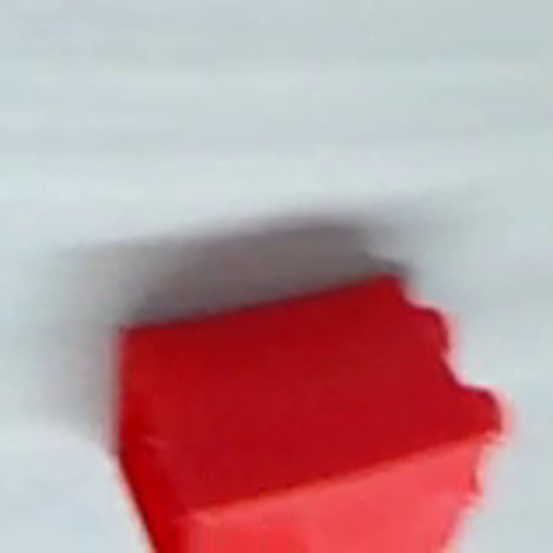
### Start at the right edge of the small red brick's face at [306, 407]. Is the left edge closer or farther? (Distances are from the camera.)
closer

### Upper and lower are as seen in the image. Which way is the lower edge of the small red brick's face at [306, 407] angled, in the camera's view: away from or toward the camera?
toward the camera

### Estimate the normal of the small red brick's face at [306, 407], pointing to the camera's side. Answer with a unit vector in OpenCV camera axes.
x=0.12, y=-0.66, z=-0.74

